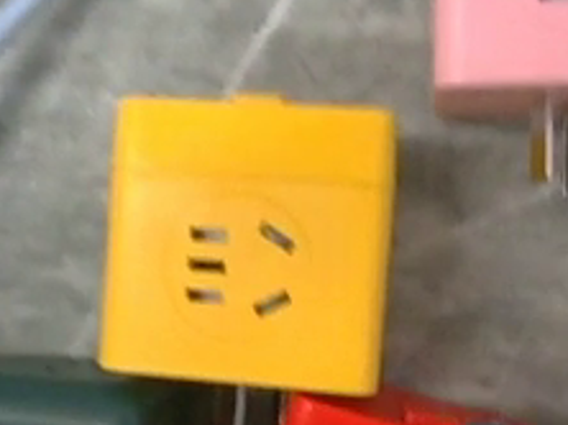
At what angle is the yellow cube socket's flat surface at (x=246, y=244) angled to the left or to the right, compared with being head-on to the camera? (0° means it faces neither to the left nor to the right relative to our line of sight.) left by 8°
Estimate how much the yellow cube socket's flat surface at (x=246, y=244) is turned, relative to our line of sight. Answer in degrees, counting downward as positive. 0
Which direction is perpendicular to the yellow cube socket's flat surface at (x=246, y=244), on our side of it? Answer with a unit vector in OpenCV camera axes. [-0.11, -0.03, -0.99]
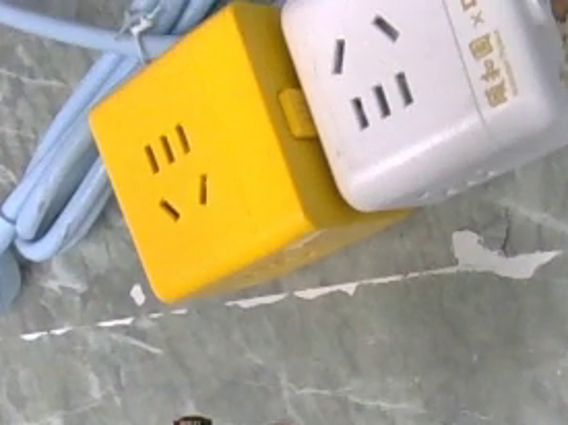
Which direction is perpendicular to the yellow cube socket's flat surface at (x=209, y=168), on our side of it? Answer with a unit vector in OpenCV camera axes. [-0.56, 0.06, -0.83]
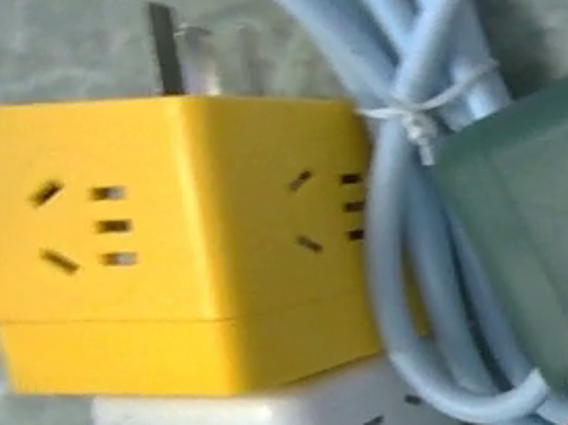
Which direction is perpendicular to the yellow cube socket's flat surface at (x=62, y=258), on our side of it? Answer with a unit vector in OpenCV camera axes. [-0.69, 0.12, -0.72]
